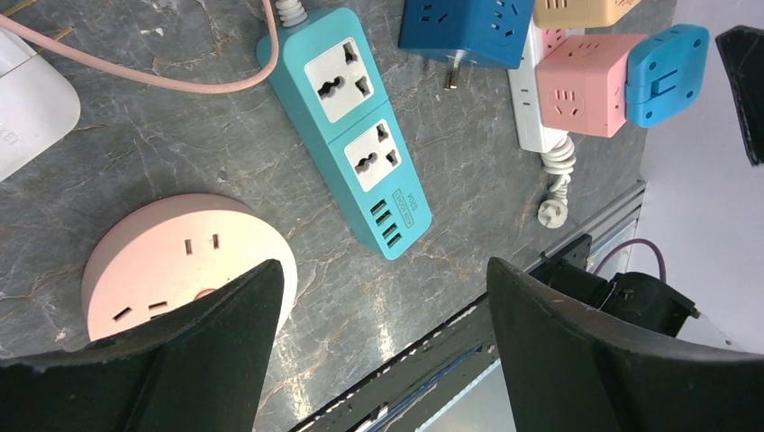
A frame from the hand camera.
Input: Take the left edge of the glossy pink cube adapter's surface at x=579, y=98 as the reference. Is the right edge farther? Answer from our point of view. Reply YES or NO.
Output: NO
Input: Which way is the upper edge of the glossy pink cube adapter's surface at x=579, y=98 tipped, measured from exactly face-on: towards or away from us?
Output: towards
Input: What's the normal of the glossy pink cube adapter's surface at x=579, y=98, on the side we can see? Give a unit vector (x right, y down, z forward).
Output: [-0.72, 0.61, -0.33]
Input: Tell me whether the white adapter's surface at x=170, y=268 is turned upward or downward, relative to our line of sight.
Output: down
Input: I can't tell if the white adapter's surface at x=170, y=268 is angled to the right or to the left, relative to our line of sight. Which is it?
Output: right
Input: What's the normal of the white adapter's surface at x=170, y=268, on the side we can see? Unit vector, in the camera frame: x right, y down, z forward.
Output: [0.62, 0.31, -0.72]
